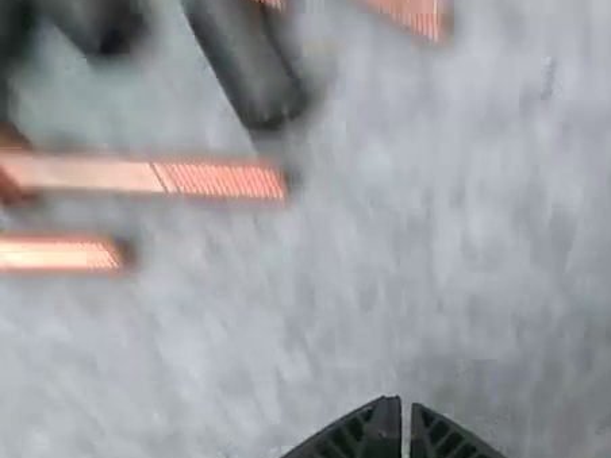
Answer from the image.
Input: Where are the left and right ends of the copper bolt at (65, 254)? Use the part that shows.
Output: (0, 250) and (126, 257)
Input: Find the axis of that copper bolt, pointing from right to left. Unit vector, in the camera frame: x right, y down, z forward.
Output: (-0.98, -0.04, 0.18)
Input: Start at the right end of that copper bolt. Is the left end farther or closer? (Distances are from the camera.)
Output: Farther
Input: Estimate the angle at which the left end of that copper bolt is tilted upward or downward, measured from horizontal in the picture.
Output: Up by 3°
